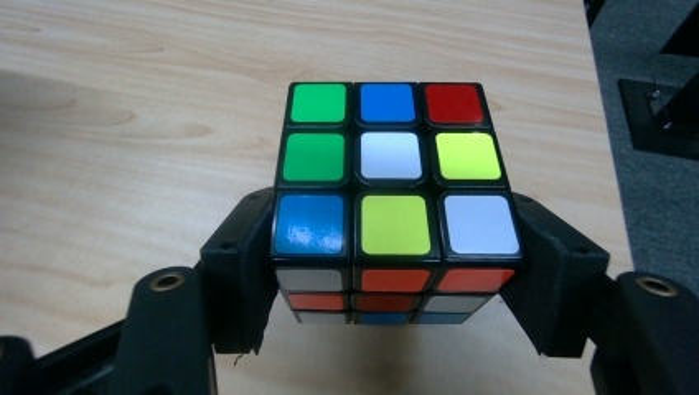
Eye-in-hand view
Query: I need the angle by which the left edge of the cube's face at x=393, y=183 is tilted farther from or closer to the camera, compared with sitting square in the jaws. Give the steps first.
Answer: Normal (right, down, forward): (0.00, -0.48, -0.88)
Line between the fingertips: (1.00, 0.01, 0.01)
Result: Farther from the camera by 1°.
